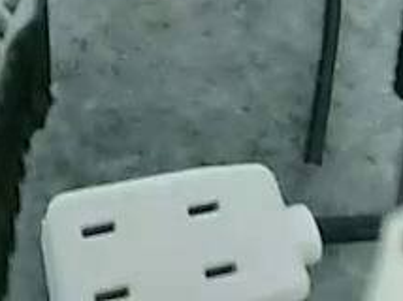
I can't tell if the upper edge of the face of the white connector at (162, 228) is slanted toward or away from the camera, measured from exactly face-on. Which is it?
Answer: Away from the camera.
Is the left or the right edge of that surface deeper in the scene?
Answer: The right edge.
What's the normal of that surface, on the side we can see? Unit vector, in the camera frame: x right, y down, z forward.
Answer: x=0.21, y=-0.44, z=-0.87
